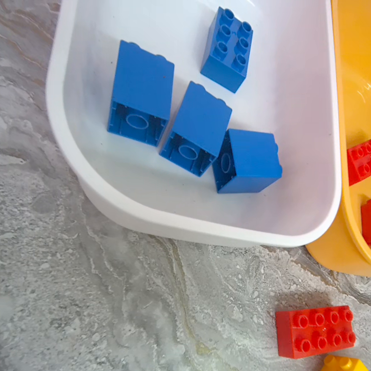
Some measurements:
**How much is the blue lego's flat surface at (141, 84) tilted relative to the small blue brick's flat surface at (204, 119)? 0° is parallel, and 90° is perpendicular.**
1 degree.

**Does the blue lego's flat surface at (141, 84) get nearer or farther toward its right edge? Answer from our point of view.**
Farther.

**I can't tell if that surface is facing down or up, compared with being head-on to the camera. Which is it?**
Up.

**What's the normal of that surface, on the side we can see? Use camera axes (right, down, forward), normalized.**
x=0.32, y=-0.37, z=-0.87

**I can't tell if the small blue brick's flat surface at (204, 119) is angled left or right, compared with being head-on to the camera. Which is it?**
Right.

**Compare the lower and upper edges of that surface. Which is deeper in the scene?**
The upper edge.

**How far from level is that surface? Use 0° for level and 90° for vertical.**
0 degrees.

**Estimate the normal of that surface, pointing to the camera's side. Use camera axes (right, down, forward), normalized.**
x=0.32, y=-0.36, z=-0.88

